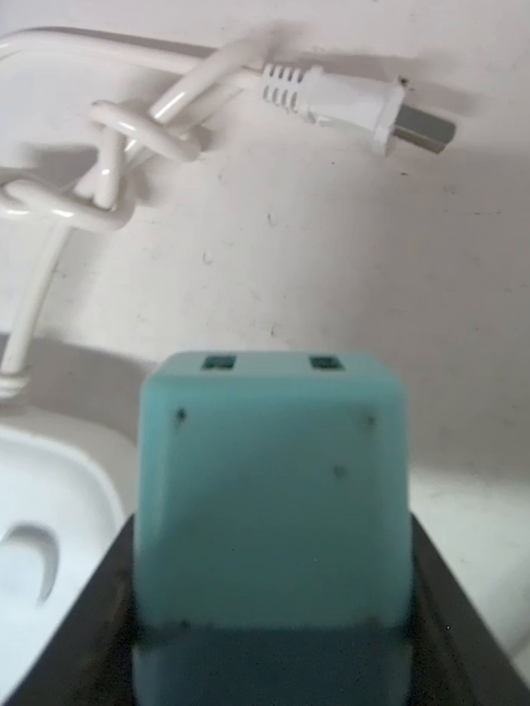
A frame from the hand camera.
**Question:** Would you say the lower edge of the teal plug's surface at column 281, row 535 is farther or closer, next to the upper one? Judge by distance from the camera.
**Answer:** farther

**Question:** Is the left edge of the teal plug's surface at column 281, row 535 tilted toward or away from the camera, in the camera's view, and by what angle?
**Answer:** toward the camera by 4 degrees

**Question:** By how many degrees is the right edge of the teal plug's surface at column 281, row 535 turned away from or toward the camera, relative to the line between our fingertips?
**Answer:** away from the camera by 2 degrees

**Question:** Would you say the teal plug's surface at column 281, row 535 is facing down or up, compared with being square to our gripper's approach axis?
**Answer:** up

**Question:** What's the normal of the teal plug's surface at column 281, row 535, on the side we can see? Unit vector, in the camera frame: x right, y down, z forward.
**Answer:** [0.03, 0.14, -0.99]

